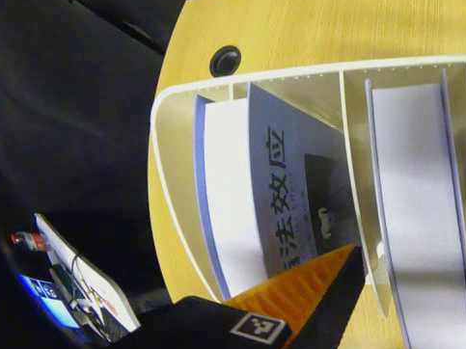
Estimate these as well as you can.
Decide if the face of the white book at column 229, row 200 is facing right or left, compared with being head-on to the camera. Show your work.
Normal (right, down, forward): (-0.64, 0.03, -0.77)
Result: Left
